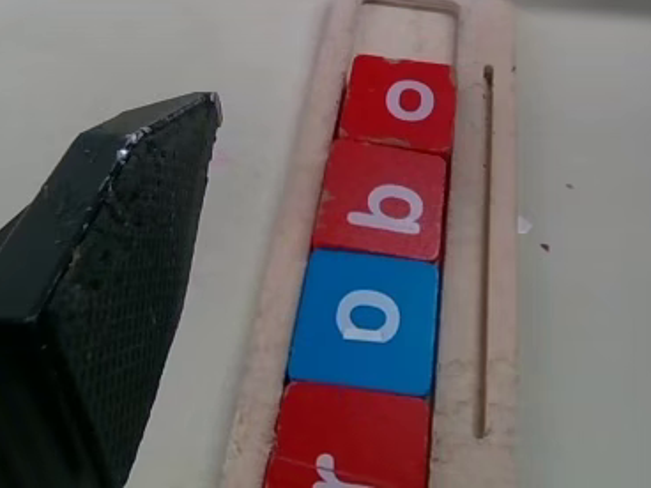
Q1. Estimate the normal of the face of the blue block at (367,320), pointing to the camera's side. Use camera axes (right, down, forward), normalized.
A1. [0.02, -0.47, -0.88]

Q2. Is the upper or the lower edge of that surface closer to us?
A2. the lower edge

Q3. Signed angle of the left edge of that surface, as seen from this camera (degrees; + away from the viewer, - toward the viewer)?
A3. -4

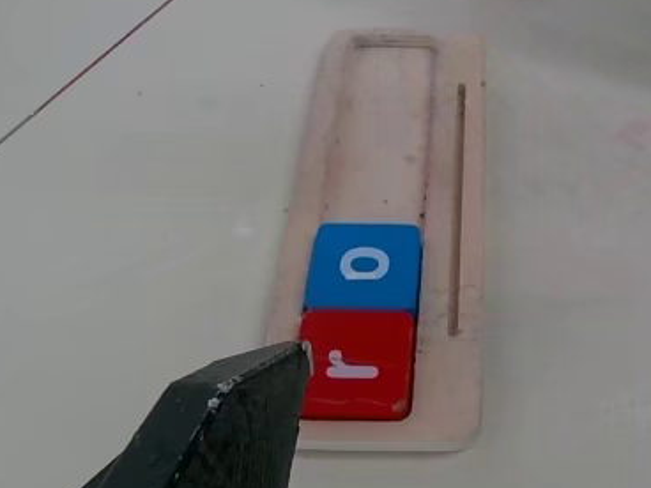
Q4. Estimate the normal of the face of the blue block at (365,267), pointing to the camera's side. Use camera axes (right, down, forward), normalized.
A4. [-0.14, -0.66, -0.74]

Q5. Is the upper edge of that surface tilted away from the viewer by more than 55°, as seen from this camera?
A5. no

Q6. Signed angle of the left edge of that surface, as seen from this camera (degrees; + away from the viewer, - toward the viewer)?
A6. 7

